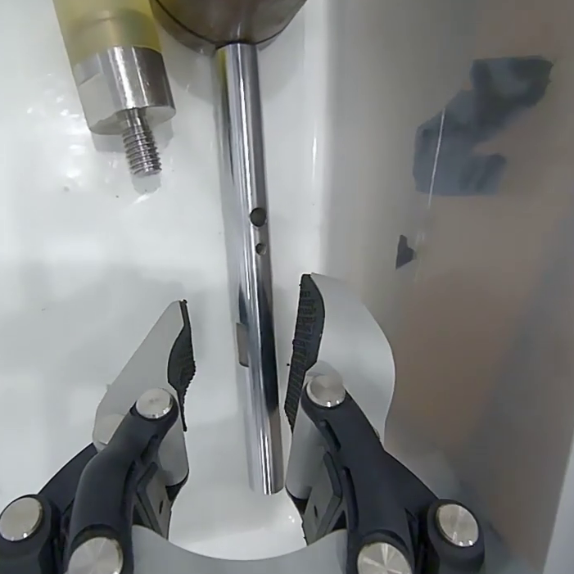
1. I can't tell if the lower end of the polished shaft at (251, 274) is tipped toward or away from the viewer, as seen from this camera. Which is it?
Away
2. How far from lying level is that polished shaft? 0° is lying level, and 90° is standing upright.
2 deg
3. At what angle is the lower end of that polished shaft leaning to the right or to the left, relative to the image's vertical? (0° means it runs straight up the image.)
4 deg right
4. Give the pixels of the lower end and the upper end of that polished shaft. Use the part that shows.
(264, 493) and (234, 43)
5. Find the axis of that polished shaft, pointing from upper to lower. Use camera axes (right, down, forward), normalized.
(0.05, 0.98, 0.19)
